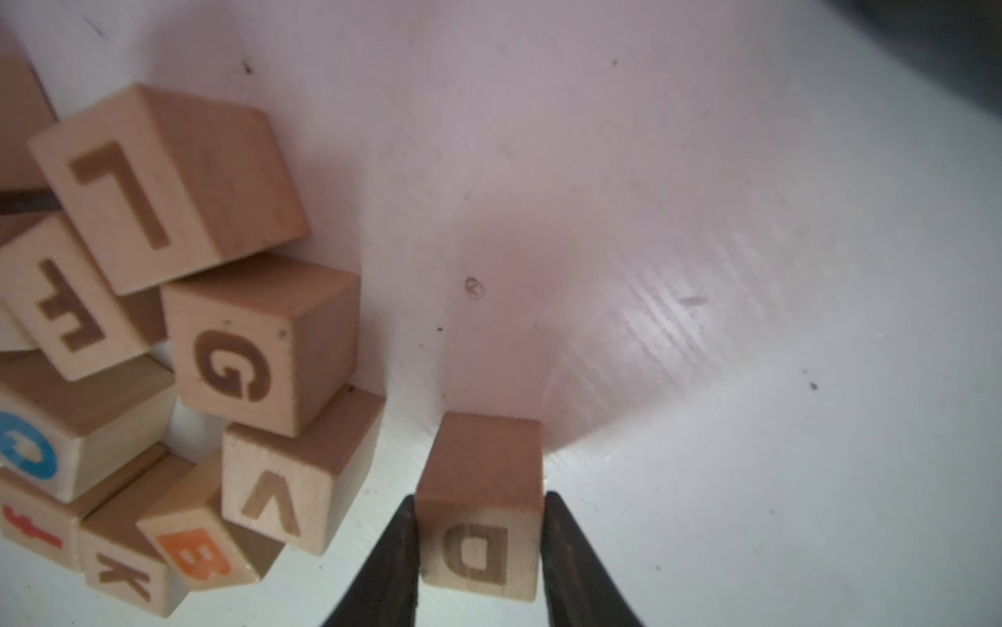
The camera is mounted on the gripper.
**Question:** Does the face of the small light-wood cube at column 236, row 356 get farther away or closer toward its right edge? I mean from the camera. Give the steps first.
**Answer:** Normal (right, down, forward): x=-0.10, y=0.35, z=-0.93
Result: Closer

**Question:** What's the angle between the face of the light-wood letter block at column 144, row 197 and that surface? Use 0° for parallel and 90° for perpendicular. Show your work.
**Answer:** Normal (right, down, forward): x=-0.11, y=0.35, z=-0.93
Other normal: x=-0.10, y=0.35, z=-0.93
Result: 1 degree

